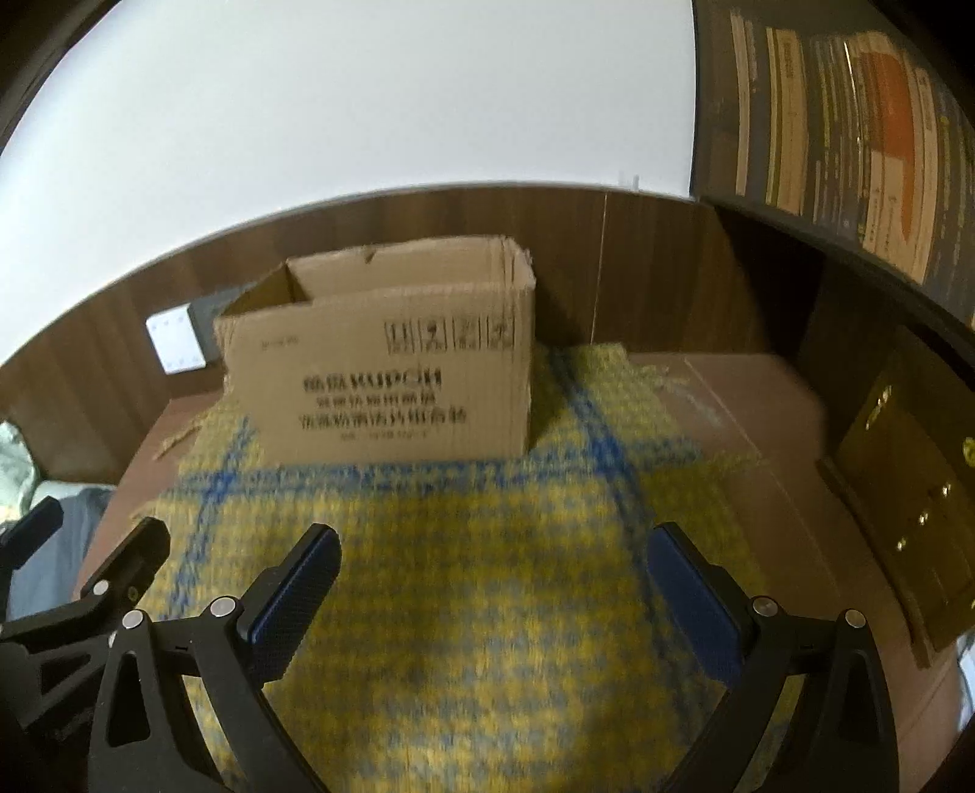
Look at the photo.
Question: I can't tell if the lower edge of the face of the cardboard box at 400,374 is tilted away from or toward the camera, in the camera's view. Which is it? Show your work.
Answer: Normal (right, down, forward): (0.04, 0.61, -0.79)
Result: Away from the camera

